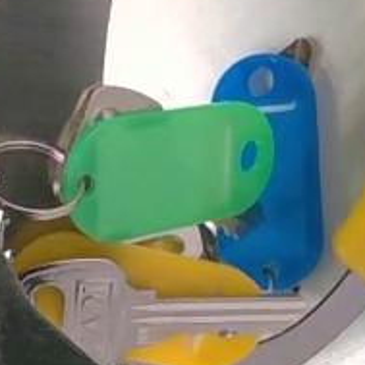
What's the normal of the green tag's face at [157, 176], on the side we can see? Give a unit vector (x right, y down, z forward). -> [0.56, 0.17, -0.81]
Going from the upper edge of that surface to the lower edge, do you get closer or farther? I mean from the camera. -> farther
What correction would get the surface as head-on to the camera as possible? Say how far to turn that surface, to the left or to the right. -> turn it 33° left
